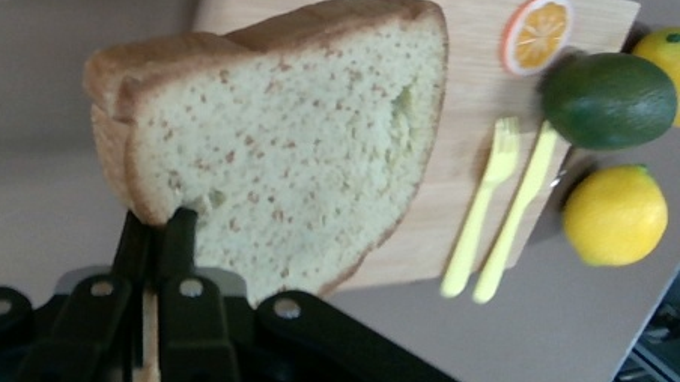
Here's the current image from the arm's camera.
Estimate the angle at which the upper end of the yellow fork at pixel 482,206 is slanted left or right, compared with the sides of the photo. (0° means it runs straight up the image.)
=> 22° right
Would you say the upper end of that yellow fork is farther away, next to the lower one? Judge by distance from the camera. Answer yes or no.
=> no
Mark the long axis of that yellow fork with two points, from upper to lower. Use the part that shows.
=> 517,118 and 445,296
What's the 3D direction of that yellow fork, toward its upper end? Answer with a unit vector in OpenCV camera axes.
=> (0.24, -0.79, -0.56)
